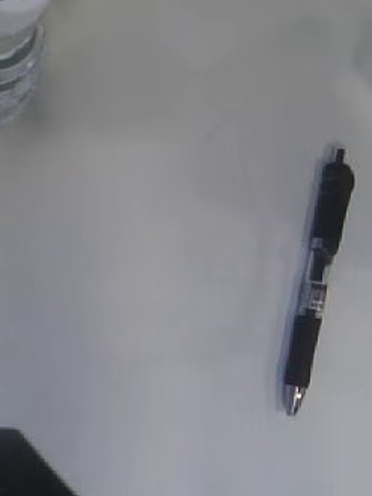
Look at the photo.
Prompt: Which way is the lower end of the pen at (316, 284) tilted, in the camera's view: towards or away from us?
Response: Towards

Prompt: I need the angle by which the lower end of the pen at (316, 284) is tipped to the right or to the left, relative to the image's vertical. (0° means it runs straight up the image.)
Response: 11 degrees left

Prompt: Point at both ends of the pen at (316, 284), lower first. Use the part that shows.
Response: (289, 415) and (343, 149)

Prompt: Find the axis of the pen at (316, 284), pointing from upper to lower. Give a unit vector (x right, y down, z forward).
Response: (-0.18, 0.97, -0.16)

